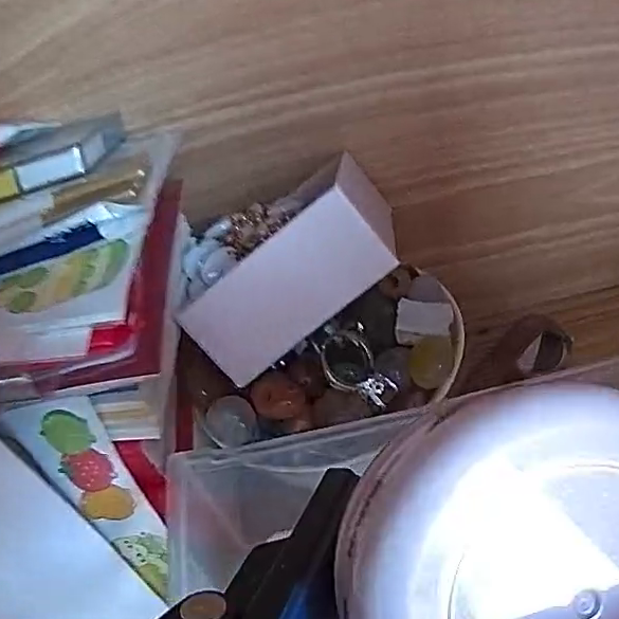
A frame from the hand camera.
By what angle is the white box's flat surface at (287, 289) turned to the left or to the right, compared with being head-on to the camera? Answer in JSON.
{"direction": "left", "degrees": 4}
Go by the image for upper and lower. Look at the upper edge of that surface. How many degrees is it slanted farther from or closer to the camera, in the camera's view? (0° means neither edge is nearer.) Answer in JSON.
{"direction": "closer", "degrees": 24}
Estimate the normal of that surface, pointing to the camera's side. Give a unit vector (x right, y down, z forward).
x=-0.03, y=0.44, z=-0.90
